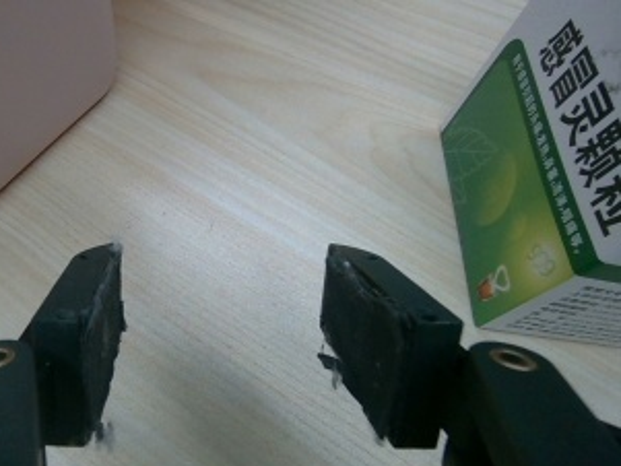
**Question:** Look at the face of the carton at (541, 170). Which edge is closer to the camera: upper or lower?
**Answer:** The lower edge.

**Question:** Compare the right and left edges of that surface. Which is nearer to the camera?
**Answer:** The right edge.

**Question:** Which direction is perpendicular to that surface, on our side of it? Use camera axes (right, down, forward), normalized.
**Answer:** x=-0.96, y=-0.12, z=-0.25

